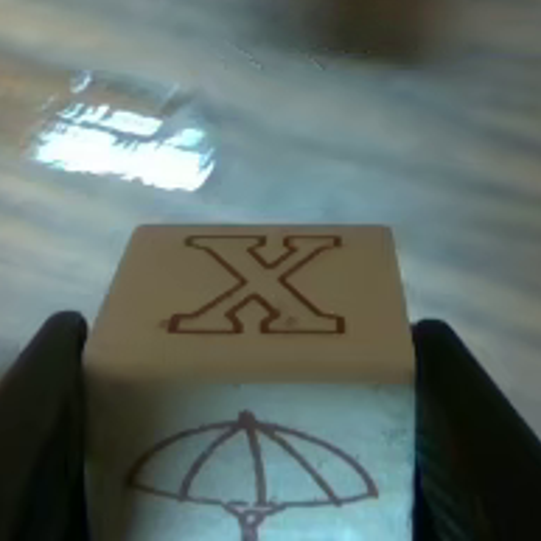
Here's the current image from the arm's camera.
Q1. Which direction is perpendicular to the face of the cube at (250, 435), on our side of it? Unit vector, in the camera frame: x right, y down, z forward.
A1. [0.02, 0.34, -0.94]

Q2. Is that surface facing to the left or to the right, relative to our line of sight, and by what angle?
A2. 0 degrees.

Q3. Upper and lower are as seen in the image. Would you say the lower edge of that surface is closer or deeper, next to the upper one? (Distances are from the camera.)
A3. Deeper.

